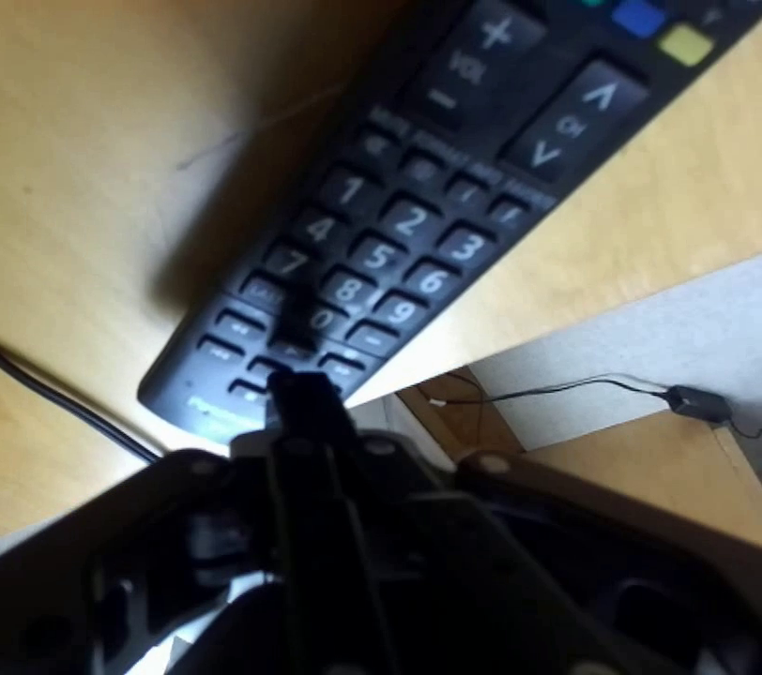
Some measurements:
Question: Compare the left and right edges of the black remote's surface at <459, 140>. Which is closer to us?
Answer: Left

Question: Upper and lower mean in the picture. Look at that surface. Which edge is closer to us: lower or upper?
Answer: Upper

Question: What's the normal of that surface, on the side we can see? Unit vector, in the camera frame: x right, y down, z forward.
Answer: [0.11, 0.69, -0.72]

